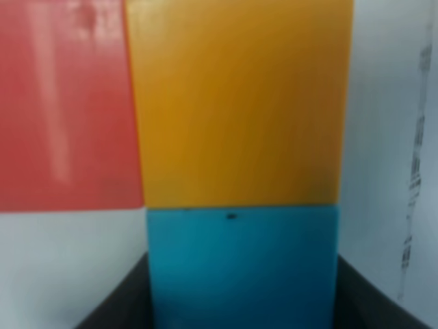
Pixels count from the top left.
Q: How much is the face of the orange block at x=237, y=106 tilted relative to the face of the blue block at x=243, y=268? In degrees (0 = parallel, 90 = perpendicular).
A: 2°
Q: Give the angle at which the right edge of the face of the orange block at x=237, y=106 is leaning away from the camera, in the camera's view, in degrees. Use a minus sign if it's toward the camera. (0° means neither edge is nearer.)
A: 4
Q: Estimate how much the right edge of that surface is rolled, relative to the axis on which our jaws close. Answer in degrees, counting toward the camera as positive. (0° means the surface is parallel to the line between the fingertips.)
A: 1
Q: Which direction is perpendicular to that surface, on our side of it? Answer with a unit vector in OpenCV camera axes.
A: [0.02, 0.27, -0.96]
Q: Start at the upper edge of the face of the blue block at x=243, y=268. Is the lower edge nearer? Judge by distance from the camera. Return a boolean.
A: false
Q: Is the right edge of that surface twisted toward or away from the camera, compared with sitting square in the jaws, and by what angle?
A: 2° toward
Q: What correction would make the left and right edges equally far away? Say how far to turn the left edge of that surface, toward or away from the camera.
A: turn it 4° away from the camera
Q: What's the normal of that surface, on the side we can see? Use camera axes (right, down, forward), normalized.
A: [0.00, 0.29, -0.96]
